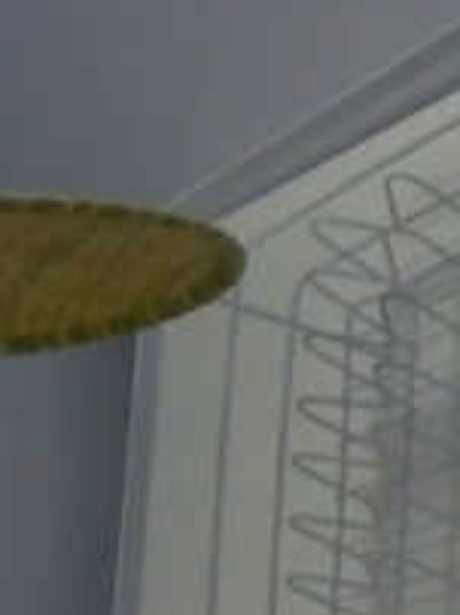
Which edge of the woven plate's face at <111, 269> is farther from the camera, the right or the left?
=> right
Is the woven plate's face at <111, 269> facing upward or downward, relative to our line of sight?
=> down
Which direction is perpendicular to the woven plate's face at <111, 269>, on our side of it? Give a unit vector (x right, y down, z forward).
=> [0.25, 0.74, -0.63]
